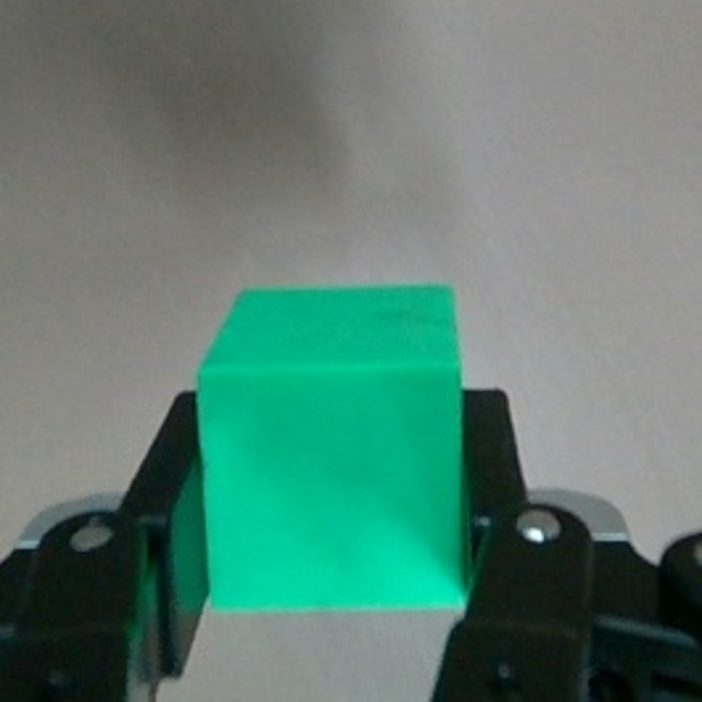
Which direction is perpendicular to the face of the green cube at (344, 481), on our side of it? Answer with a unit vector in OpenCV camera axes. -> x=-0.03, y=0.26, z=-0.97
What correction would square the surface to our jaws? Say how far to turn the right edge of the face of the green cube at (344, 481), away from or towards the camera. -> Turn it towards the camera by 1°
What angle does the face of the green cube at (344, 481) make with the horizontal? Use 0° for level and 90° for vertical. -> 5°
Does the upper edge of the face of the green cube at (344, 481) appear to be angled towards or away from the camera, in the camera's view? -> Towards
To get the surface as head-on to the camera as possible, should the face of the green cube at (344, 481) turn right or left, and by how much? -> Turn it right by 2°
